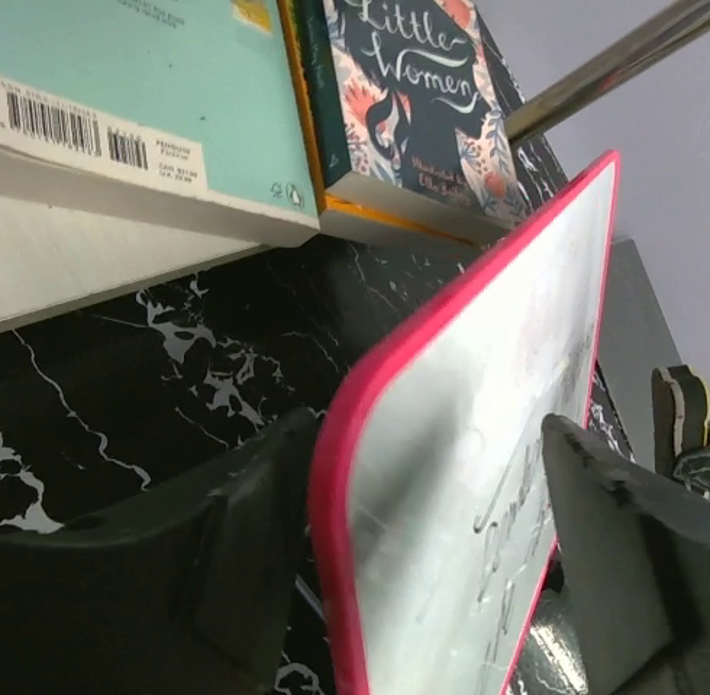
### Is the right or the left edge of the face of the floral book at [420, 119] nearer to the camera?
left

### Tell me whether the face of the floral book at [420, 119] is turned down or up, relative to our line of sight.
up

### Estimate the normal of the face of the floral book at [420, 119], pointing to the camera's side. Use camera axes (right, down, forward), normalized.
x=0.63, y=-0.30, z=-0.72

